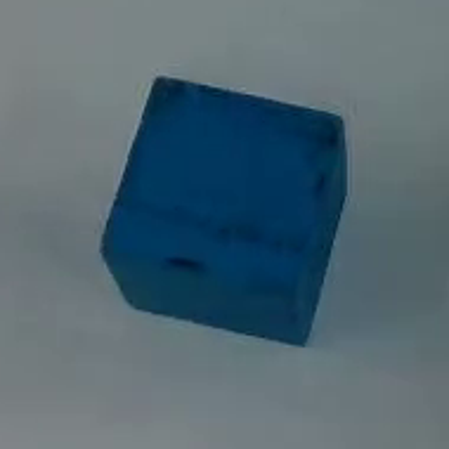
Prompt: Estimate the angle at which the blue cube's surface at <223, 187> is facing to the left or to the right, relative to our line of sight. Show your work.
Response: Normal (right, down, forward): [-0.11, -0.35, -0.93]
Result: 7° left

